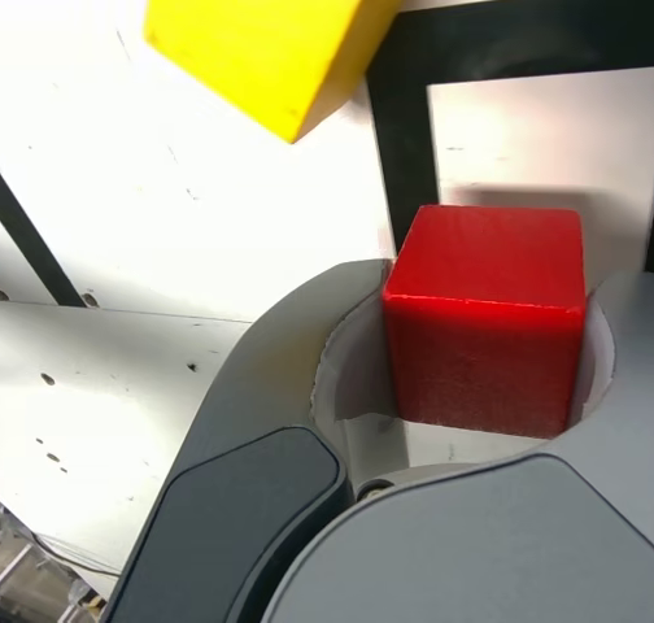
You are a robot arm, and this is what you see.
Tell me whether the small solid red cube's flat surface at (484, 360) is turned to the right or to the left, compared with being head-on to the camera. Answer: left
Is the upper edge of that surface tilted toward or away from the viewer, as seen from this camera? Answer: toward
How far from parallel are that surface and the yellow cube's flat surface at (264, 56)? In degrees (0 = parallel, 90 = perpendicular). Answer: 2 deg
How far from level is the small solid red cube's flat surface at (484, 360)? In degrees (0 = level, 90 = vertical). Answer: 4 deg
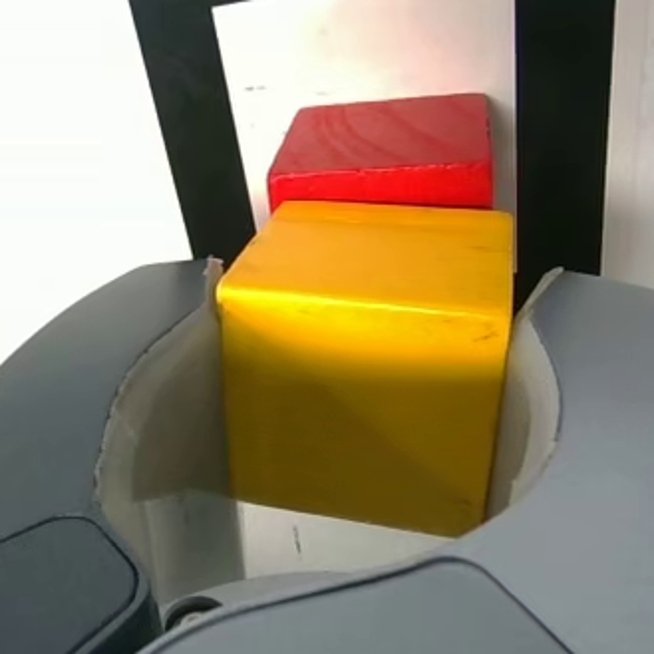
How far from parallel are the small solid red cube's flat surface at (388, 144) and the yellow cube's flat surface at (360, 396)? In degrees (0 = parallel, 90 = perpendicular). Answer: 84 deg
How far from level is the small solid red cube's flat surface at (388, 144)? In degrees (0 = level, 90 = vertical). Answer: 89 deg
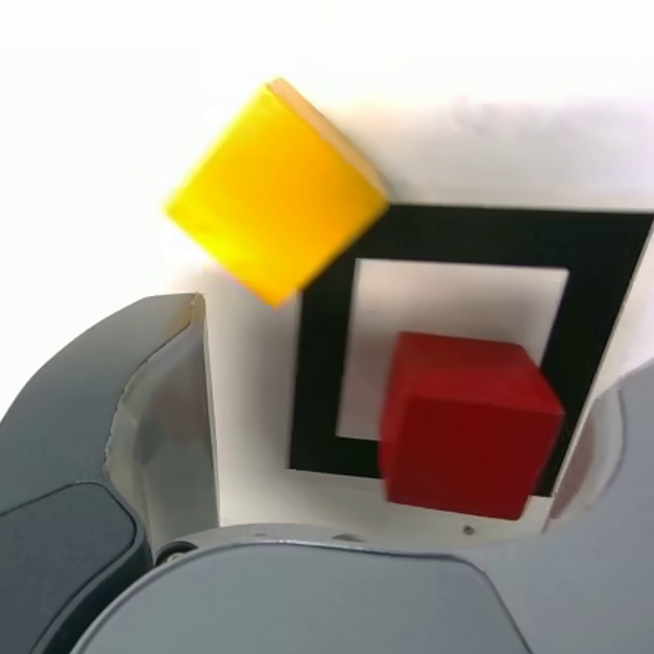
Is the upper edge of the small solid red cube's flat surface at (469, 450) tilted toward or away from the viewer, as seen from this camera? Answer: toward
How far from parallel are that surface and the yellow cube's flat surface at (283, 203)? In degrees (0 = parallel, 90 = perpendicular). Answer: 2 deg
